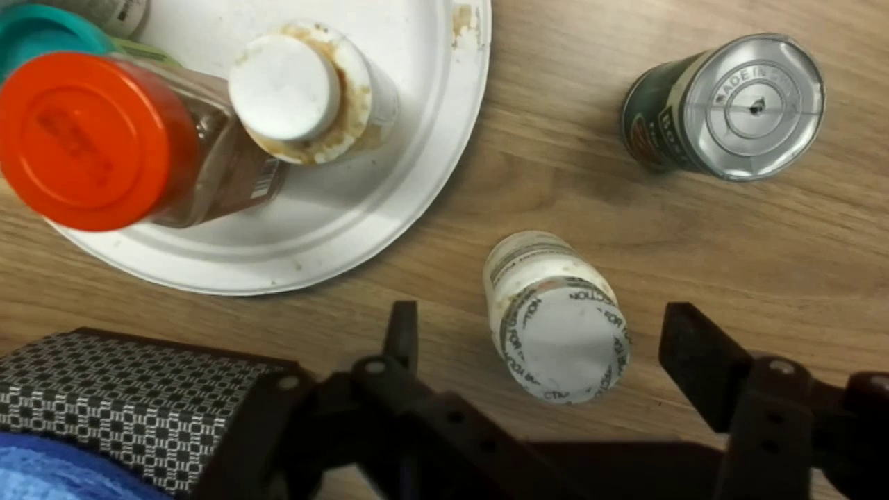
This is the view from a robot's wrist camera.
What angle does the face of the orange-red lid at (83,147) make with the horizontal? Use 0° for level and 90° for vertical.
3°
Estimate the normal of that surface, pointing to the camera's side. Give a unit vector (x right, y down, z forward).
x=0.03, y=0.24, z=-0.97
